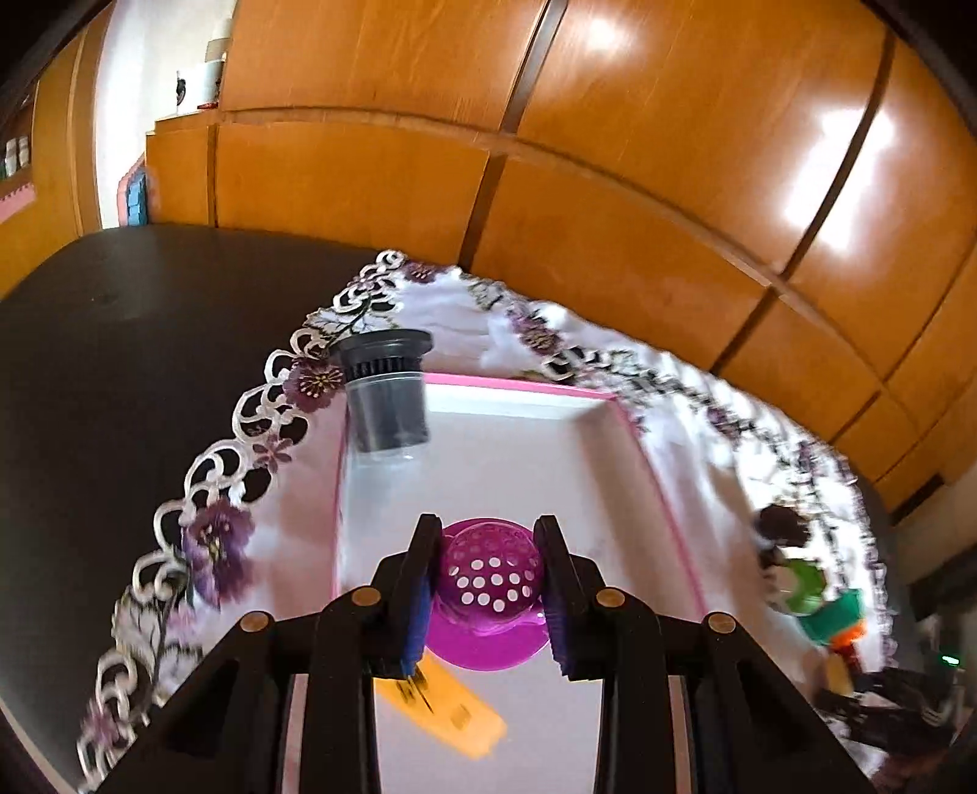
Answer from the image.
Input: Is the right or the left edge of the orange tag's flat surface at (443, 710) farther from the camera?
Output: the right edge
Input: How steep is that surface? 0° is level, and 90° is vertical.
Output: 7°
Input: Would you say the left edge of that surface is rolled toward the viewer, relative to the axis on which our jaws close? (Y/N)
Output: Y
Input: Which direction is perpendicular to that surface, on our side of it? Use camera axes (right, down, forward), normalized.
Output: [0.26, -0.59, -0.76]
